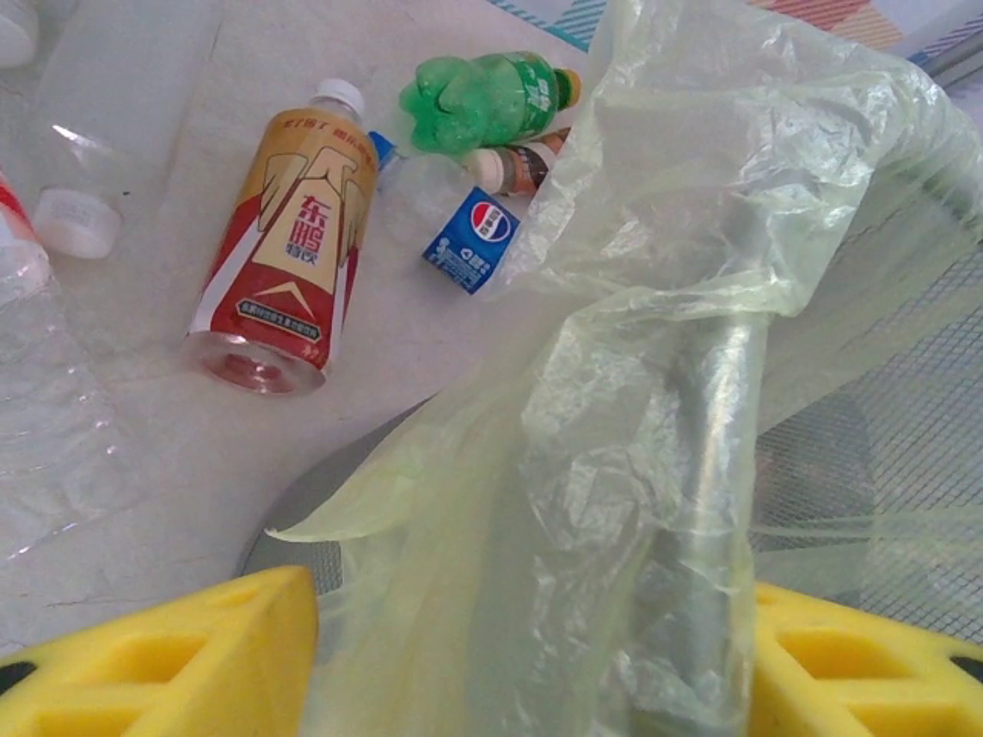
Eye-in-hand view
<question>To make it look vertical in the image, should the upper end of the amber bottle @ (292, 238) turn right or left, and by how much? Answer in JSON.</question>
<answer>{"turn": "left", "degrees": 17}</answer>
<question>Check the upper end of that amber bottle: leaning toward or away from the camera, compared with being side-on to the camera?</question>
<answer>away</answer>
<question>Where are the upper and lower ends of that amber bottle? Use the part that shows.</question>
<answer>(340, 79) and (247, 389)</answer>
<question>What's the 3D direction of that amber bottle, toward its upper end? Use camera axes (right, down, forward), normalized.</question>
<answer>[0.10, -0.90, 0.42]</answer>
